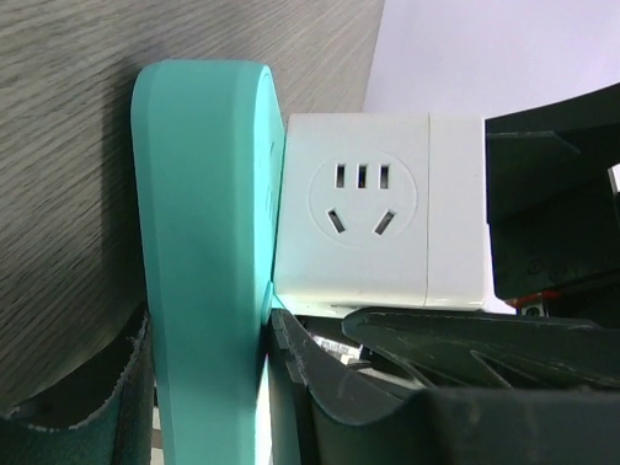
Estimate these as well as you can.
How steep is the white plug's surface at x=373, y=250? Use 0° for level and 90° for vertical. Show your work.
Normal (right, down, forward): [-0.04, -0.29, -0.96]
Up: [0.96, 0.25, -0.15]
Result: 88°

